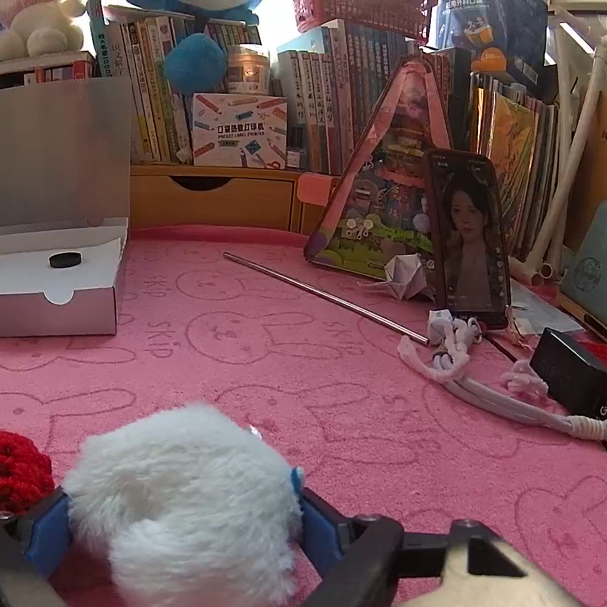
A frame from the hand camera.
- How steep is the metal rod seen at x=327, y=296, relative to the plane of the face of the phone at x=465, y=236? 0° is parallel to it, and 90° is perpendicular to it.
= 39°
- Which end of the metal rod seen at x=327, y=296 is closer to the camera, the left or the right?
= right
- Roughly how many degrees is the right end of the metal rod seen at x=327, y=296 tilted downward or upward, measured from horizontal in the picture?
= down by 23°
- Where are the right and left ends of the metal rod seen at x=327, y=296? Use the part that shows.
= x=428, y=343 and x=223, y=254
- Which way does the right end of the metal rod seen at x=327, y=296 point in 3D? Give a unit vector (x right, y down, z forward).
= (0.76, 0.34, -0.56)
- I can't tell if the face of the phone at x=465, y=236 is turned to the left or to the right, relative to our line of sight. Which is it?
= right
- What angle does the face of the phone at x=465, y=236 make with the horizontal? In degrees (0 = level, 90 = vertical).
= 64°
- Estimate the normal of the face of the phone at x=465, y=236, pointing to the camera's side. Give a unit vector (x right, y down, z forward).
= (0.13, -0.07, -0.99)
